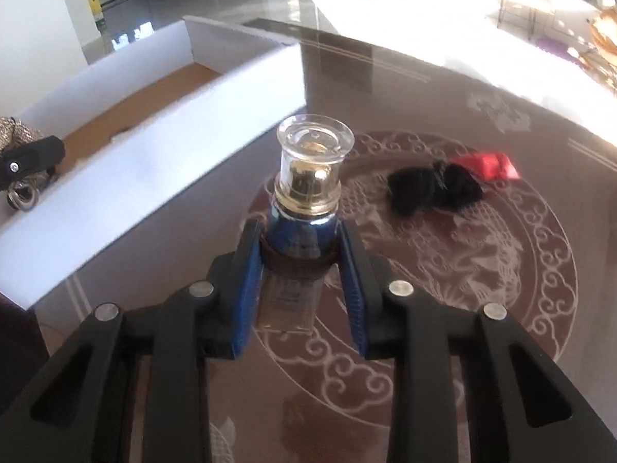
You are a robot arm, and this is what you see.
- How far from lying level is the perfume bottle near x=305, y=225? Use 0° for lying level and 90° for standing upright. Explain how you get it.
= Ends: upper x=323, y=116; lower x=285, y=334
Axis, lower to upper (right, down, forward): (0.15, -0.87, -0.46)
Up: (-0.07, -0.55, -0.83)
Result: 59°.
